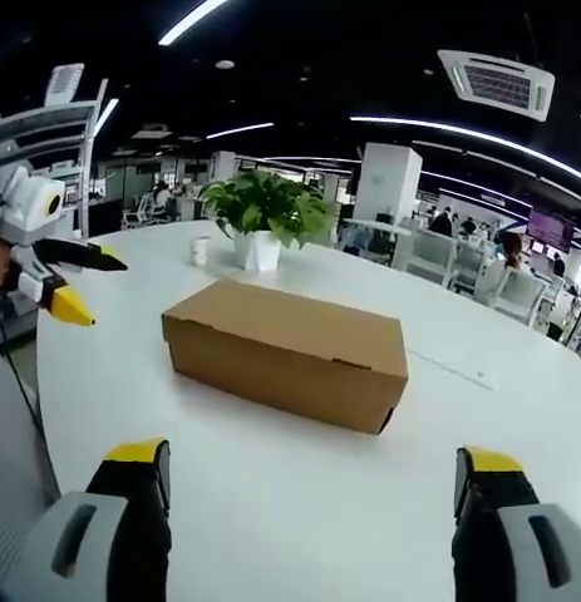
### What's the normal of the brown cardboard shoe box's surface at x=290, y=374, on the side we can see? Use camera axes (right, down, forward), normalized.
[-0.31, 0.37, -0.87]

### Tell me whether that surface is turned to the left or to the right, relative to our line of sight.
Left

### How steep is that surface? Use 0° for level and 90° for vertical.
88°

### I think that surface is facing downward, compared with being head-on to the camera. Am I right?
Yep

